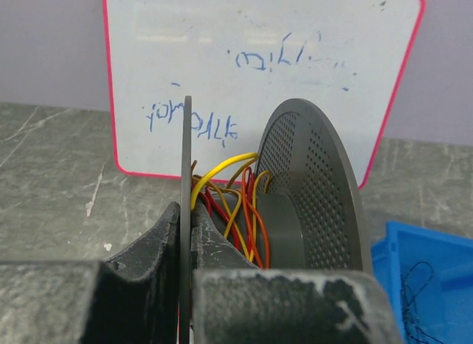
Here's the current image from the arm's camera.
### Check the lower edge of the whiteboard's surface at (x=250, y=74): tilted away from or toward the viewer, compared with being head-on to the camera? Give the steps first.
Normal (right, down, forward): [0.02, 0.46, -0.89]
Result: away from the viewer

